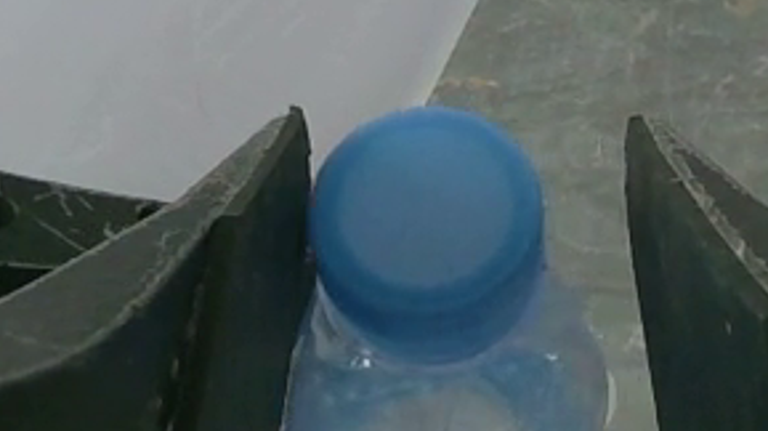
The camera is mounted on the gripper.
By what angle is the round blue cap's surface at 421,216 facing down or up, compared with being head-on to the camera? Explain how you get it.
Normal (right, down, forward): [-0.16, -0.35, -0.93]
Result: 20 degrees up
